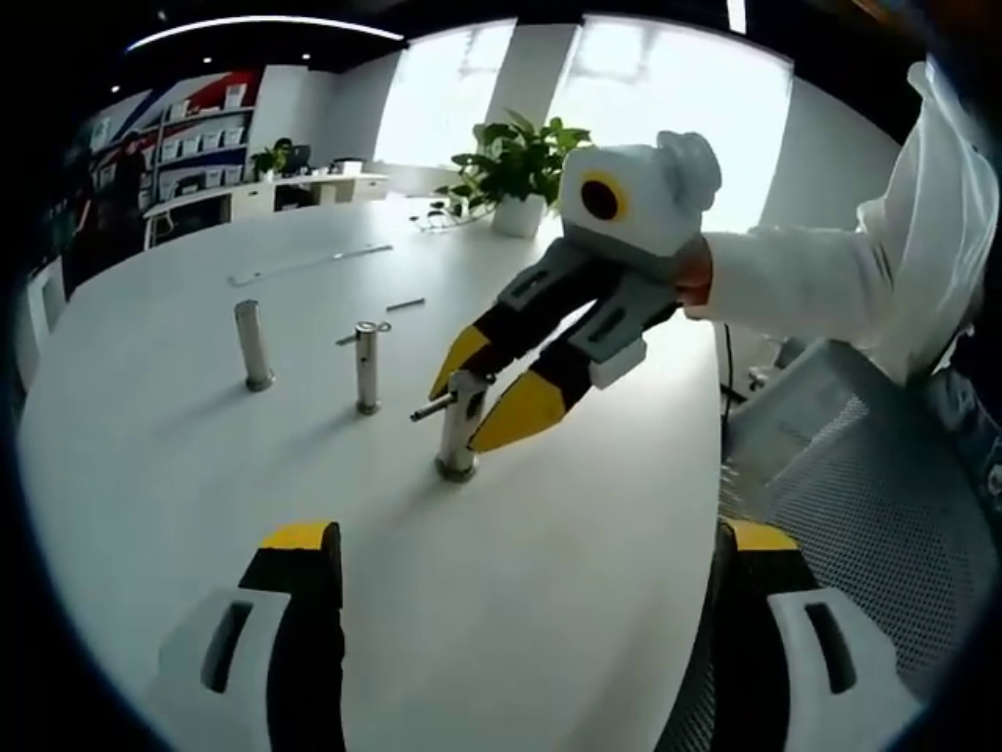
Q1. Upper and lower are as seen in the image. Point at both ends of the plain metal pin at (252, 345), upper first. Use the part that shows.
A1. (245, 300) and (262, 390)

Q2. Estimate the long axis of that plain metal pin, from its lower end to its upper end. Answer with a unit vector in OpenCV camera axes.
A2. (0.19, -0.81, -0.55)

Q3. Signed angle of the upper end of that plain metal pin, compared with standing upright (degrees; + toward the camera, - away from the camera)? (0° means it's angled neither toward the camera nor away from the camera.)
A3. -1

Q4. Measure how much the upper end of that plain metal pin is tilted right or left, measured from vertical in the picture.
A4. 11° left.

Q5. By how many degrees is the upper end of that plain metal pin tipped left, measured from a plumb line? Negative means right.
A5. 0

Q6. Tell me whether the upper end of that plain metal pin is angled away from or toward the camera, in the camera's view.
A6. Toward.

